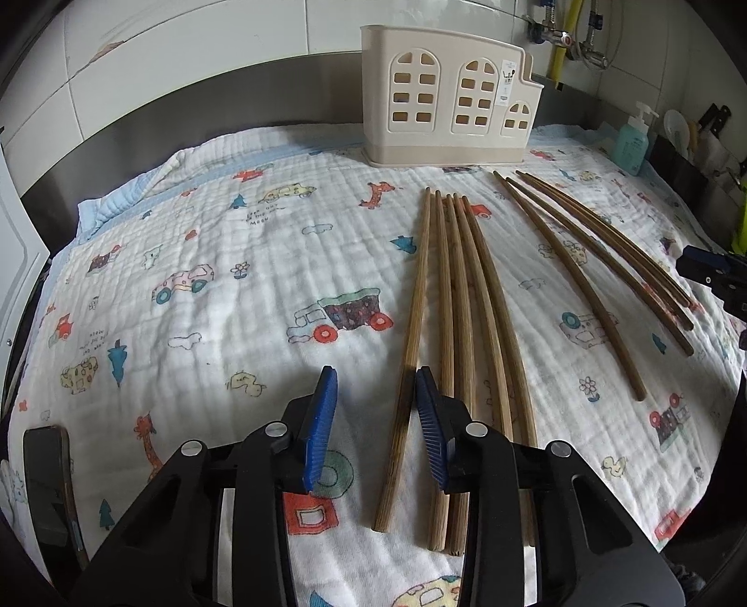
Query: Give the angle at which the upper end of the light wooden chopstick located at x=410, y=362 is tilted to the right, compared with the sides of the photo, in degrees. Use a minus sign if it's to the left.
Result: 8
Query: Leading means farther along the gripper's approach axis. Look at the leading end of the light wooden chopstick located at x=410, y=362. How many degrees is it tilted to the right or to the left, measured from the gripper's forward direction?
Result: 13° to the right
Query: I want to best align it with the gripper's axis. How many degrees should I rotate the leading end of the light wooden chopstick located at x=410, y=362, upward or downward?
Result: turn it 37° downward
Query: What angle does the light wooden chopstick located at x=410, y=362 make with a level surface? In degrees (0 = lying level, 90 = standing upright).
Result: 0°
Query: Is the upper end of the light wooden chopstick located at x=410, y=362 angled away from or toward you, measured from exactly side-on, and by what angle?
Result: 39° away from me
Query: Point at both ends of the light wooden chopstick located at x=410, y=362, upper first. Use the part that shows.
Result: x=428, y=188 and x=381, y=532
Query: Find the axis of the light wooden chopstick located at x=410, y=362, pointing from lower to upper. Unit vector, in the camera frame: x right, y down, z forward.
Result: (0.18, -0.78, 0.59)
